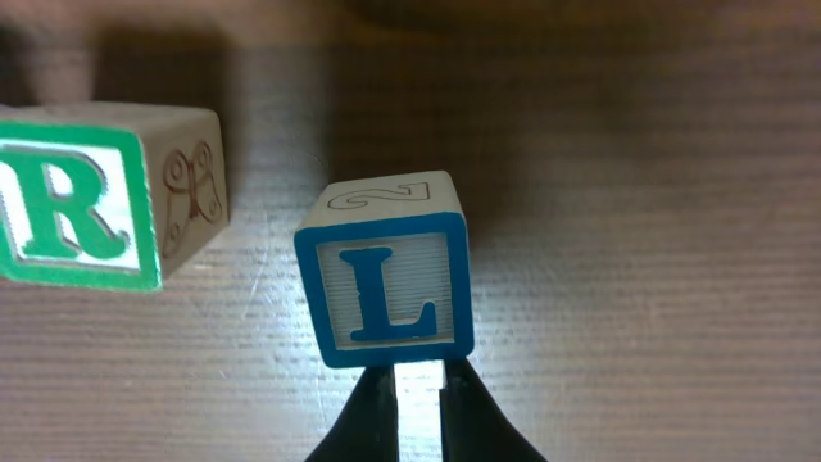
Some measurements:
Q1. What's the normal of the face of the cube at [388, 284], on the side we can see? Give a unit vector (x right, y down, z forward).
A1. [-0.01, 0.35, -0.94]

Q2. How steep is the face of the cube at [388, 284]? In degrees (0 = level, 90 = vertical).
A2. 1°

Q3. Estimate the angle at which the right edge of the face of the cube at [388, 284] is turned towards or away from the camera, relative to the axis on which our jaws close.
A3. towards by 1°

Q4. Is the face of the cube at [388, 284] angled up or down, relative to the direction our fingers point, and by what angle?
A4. up by 5°

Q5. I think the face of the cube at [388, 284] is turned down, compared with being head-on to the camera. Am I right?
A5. yes

